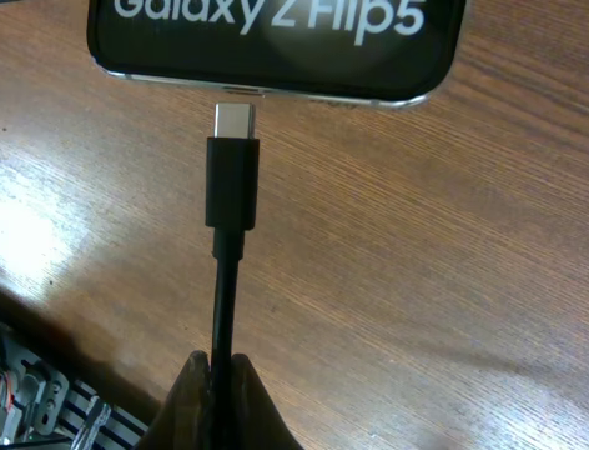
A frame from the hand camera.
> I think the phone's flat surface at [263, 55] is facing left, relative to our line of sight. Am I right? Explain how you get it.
Normal (right, down, forward): x=-0.08, y=0.17, z=-0.98
Result: yes
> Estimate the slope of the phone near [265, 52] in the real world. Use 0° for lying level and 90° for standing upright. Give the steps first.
Ends: right [453, 61]; left [88, 45]
Axis, left to right (right, down, forward): x=0.99, y=0.14, z=-0.06
Up: x=-0.15, y=0.10, z=-0.98
Result: 5 deg
